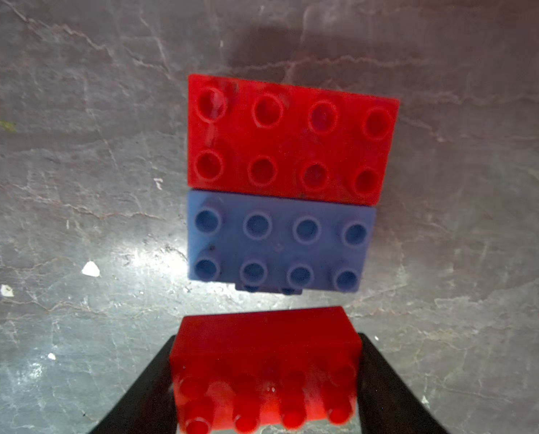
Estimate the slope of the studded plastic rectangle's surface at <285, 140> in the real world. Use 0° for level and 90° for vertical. 1 degree
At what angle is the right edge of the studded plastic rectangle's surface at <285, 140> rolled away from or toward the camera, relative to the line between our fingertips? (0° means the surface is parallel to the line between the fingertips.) away by 1 degree
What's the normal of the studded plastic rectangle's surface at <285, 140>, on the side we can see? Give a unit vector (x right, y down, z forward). (0.02, 0.33, -0.94)
